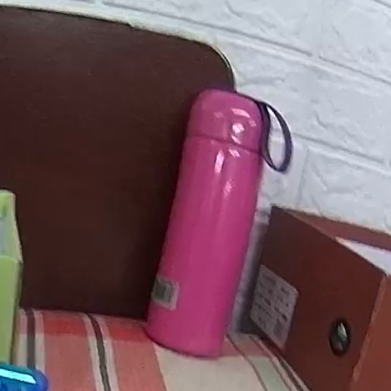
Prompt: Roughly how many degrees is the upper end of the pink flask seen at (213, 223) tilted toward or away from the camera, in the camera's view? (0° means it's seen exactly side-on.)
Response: 2 degrees away

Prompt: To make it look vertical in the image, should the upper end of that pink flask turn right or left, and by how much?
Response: turn it 13 degrees left

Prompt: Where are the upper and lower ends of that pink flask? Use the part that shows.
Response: (238, 93) and (178, 351)

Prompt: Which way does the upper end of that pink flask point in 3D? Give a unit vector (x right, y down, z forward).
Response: [0.25, -0.97, 0.07]

